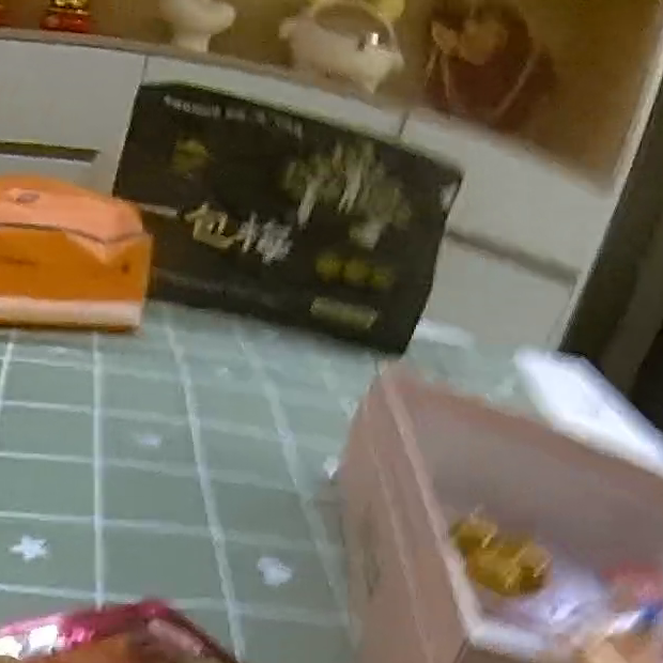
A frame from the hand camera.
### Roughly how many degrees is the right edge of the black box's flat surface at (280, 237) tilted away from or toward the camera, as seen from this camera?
8 degrees away from the camera

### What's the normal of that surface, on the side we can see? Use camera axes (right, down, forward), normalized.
(0.19, 0.12, -0.97)

